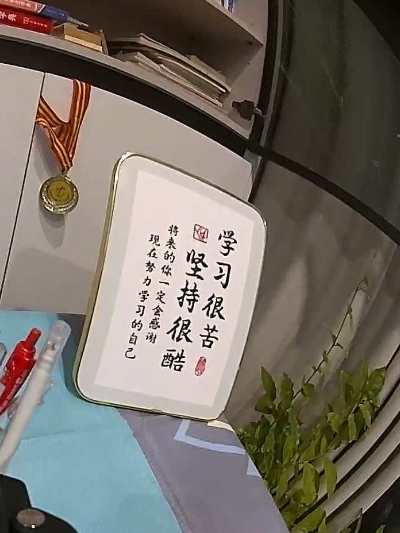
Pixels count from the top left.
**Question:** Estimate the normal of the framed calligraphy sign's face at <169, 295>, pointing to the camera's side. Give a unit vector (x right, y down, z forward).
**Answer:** [0.56, 0.01, -0.83]

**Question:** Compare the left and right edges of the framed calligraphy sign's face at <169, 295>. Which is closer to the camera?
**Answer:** Left

